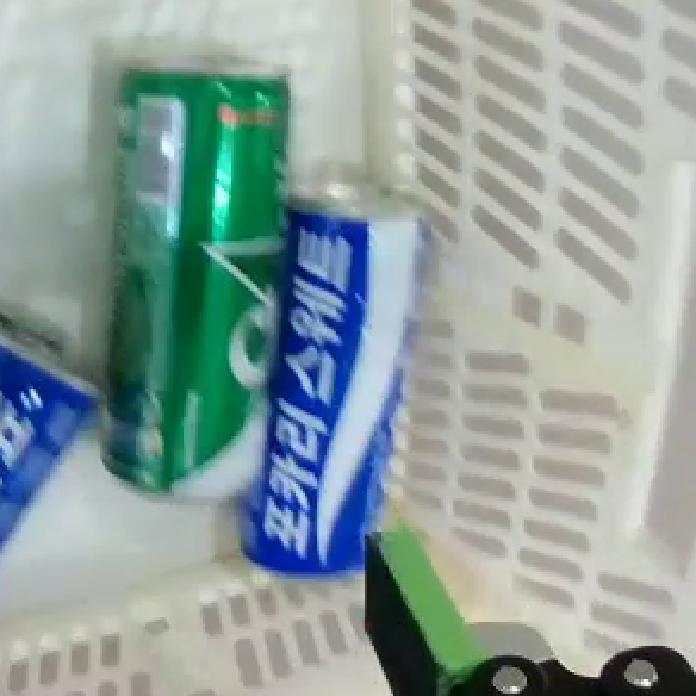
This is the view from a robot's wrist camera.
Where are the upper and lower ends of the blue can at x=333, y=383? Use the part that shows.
x=366, y=189 and x=293, y=576
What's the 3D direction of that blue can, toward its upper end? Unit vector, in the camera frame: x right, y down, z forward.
(0.18, -0.94, -0.29)
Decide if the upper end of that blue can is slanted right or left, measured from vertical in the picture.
right
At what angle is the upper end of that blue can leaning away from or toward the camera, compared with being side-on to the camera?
20 deg toward
